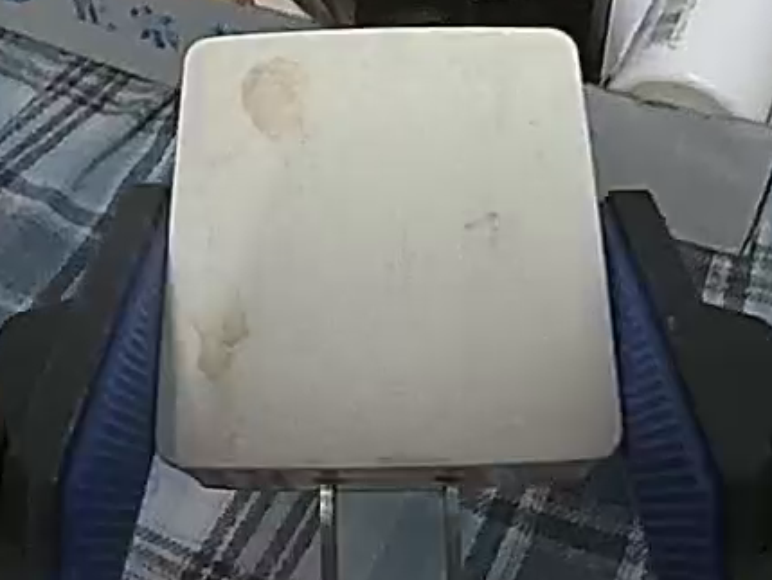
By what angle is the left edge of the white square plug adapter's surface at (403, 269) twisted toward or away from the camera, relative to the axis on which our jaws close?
4° away from the camera
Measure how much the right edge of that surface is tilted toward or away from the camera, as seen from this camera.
2° toward the camera
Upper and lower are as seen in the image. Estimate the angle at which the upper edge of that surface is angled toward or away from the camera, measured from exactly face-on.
17° away from the camera
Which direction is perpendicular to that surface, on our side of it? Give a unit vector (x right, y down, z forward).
(-0.05, -0.28, -0.96)
